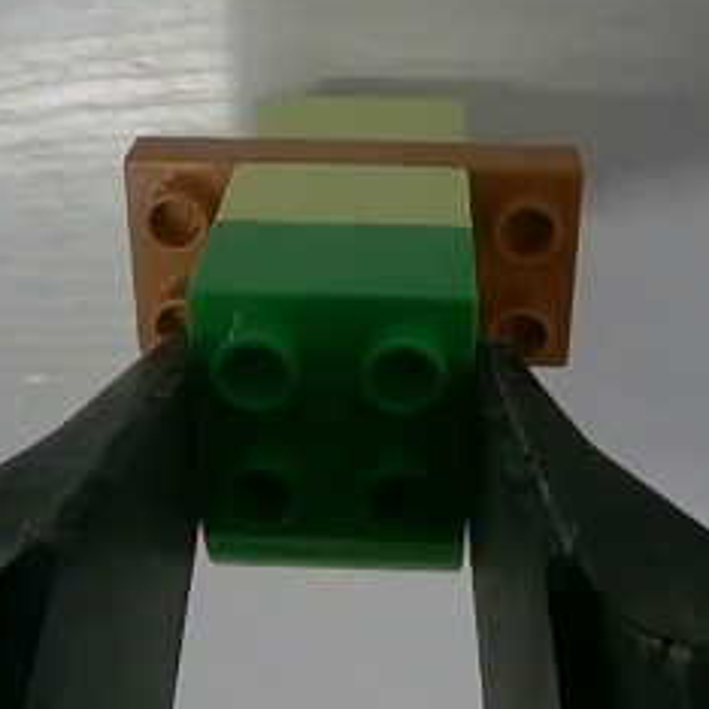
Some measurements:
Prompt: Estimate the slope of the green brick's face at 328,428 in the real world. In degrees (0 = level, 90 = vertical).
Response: 7°

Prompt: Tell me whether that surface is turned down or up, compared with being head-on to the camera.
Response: down

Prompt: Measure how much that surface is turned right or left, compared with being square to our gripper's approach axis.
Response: 0°

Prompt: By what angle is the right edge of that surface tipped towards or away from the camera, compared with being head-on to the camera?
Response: towards the camera by 4°

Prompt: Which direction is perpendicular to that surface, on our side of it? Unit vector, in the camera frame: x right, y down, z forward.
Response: [-0.04, 0.41, -0.91]

